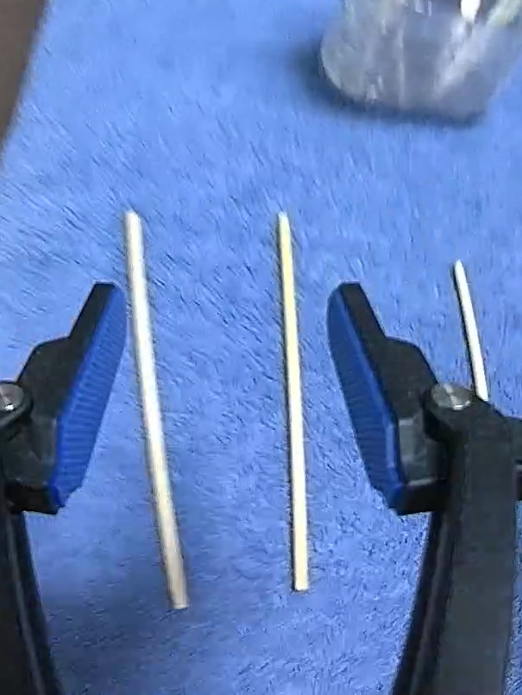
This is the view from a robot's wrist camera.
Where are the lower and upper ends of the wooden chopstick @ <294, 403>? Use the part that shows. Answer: <301, 591> and <282, 212>
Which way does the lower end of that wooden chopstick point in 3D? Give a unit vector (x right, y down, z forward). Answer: x=0.03, y=0.95, z=-0.31
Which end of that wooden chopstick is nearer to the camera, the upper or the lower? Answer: lower
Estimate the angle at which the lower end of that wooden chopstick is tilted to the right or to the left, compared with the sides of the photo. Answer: 3 deg right
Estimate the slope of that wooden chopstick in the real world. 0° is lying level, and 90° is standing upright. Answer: 0 deg
